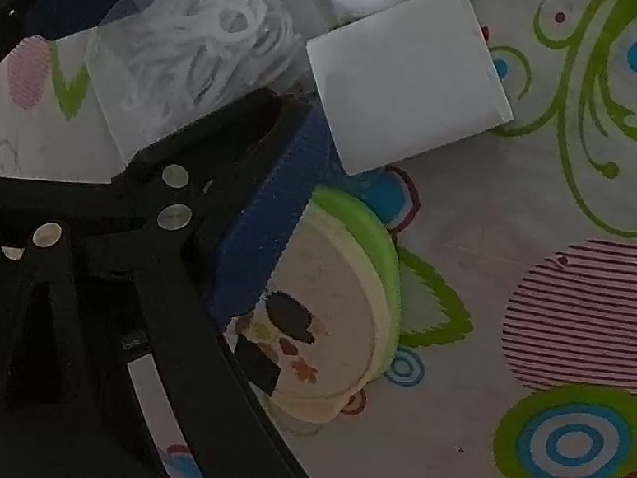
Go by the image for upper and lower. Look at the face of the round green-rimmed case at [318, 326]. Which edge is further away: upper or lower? Lower
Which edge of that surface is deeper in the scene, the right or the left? Left
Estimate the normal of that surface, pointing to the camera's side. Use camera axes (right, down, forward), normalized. x=-0.46, y=0.24, z=-0.85
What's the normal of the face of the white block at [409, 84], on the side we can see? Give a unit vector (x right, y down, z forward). x=-0.46, y=0.23, z=-0.85
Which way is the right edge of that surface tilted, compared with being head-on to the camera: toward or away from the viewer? Toward
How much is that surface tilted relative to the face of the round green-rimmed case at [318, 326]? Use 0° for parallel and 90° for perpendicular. 1 deg
